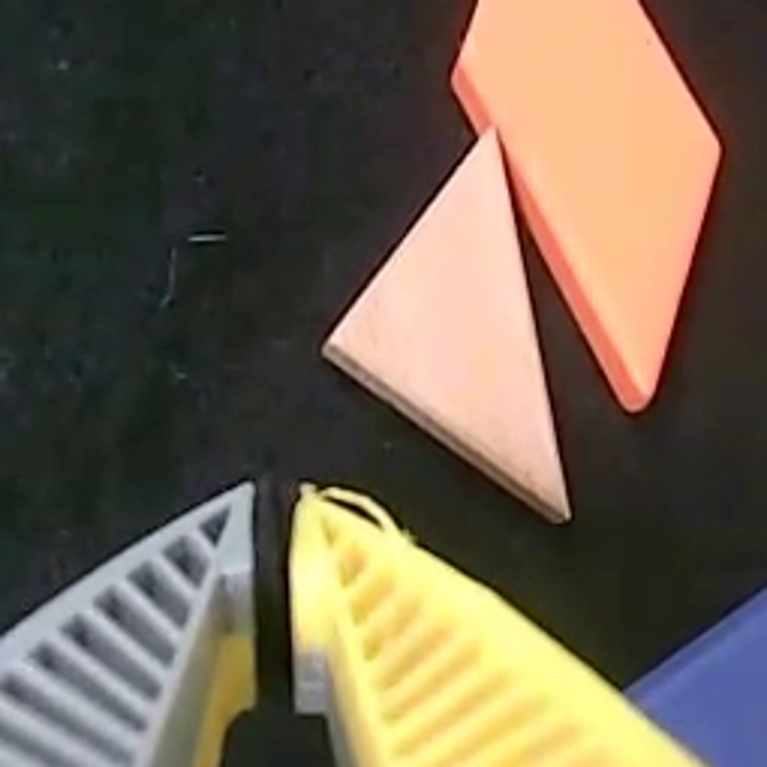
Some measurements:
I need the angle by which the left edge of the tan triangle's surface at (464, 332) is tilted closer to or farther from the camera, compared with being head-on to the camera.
closer by 13 degrees
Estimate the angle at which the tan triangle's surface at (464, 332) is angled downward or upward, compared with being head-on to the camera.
up by 12 degrees
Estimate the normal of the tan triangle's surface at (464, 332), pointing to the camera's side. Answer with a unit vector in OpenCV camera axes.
x=0.17, y=-0.17, z=-0.97
